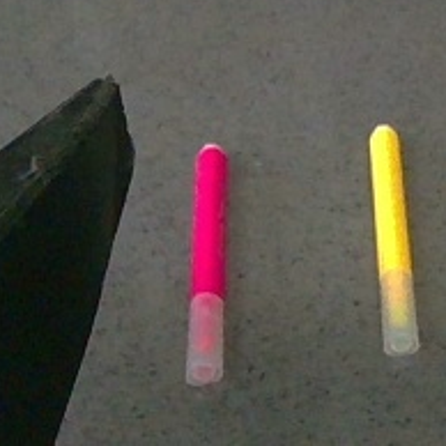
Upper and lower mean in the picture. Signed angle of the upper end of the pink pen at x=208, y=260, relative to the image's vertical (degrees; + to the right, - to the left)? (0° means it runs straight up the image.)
1
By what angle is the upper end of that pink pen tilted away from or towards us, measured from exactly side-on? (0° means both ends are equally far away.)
39 degrees away
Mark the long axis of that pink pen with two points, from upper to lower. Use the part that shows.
x=211, y=145 and x=205, y=385
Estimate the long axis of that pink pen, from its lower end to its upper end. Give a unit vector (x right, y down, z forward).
(-0.02, -0.76, 0.65)
